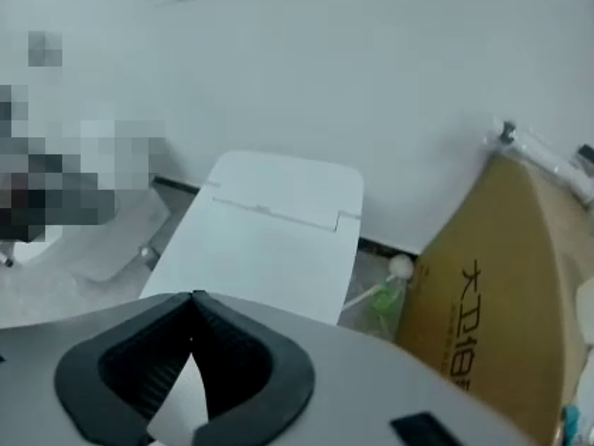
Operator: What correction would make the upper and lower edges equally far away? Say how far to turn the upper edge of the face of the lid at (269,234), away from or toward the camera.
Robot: Turn it toward the camera by 28°
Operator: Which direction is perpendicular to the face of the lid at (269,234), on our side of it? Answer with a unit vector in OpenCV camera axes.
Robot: [0.05, -0.51, -0.86]
